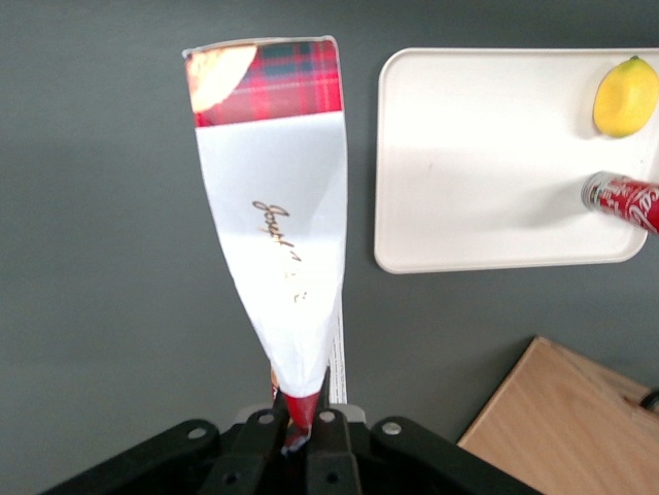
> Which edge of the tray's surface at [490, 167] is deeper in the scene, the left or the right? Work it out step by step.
Normal (right, down, forward): [0.09, 0.35, -0.93]
Result: right
